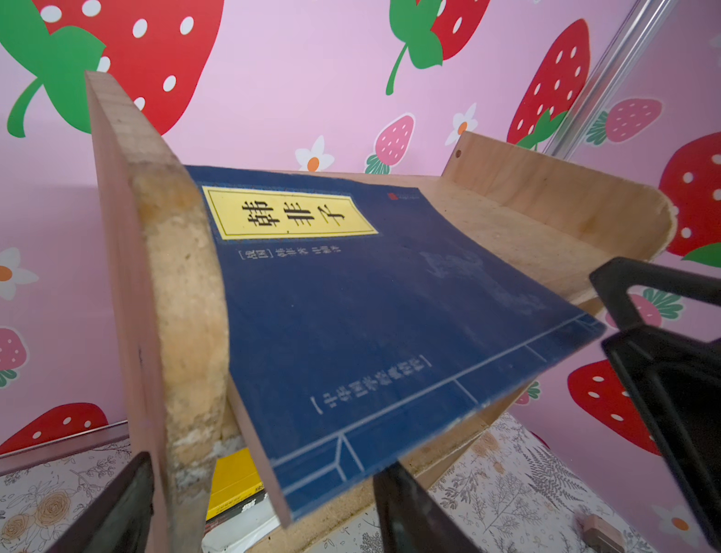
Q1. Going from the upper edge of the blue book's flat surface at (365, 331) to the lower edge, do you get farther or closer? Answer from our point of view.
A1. Closer

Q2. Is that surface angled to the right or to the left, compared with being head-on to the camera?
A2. Right

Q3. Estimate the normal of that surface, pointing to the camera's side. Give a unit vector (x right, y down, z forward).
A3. (0.41, -0.76, -0.50)

